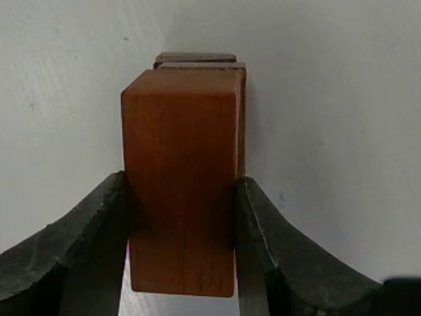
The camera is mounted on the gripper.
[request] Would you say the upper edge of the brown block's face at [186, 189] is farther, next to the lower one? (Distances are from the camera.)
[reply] no
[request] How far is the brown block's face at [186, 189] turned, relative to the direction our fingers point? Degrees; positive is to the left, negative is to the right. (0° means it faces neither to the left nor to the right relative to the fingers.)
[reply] 7
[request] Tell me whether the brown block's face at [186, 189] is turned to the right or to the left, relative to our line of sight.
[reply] left
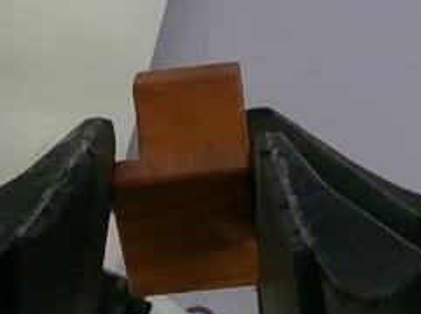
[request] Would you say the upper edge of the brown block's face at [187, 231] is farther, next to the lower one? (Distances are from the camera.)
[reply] no
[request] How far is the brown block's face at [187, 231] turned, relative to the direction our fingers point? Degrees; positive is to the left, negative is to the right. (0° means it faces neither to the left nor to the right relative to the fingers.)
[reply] -1
